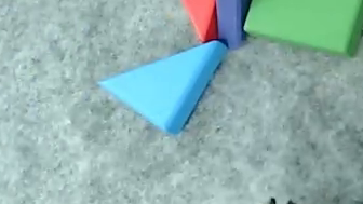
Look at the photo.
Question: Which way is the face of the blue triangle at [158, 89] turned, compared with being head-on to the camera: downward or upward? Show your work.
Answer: Normal (right, down, forward): x=-0.57, y=-0.22, z=-0.79
Result: up

